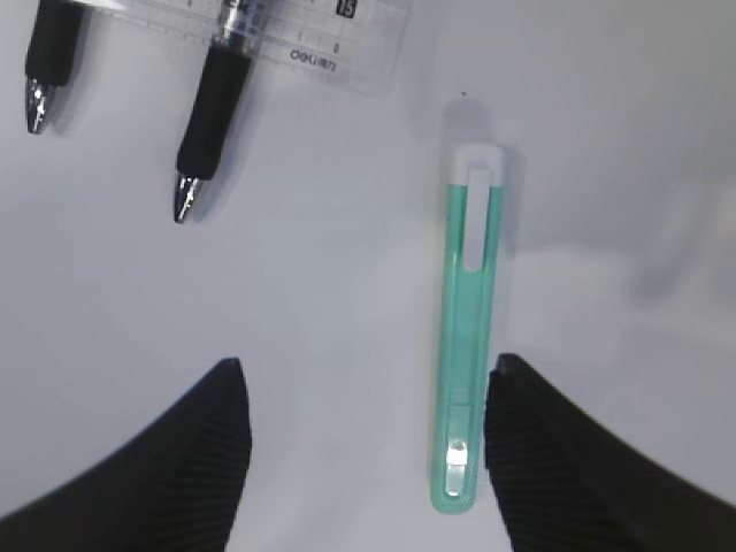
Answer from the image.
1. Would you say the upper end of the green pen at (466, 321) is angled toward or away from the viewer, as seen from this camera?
toward
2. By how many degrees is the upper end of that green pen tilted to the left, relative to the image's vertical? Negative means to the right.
-4
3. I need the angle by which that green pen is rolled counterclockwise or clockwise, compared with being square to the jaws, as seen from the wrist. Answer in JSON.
{"direction": "none", "degrees": 0}
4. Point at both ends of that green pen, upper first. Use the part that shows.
(479, 143) and (453, 514)
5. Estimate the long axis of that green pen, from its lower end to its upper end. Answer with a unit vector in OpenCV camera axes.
(0.01, -0.93, -0.36)
